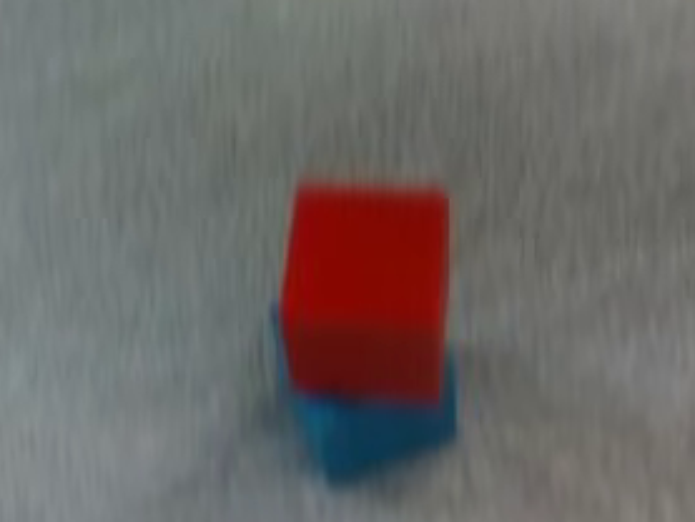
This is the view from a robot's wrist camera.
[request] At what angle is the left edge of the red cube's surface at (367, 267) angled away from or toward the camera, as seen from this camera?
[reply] Away from the camera by 1 degree
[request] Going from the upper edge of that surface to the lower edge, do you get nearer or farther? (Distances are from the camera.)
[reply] Nearer
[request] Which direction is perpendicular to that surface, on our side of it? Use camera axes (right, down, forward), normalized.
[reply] x=-0.03, y=-0.50, z=-0.87
